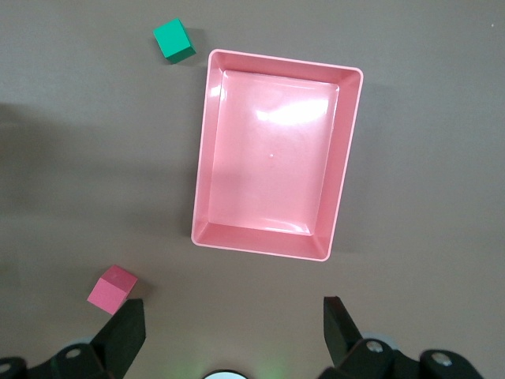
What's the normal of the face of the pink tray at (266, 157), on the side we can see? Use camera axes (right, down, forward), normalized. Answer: (-0.03, 0.20, -0.98)
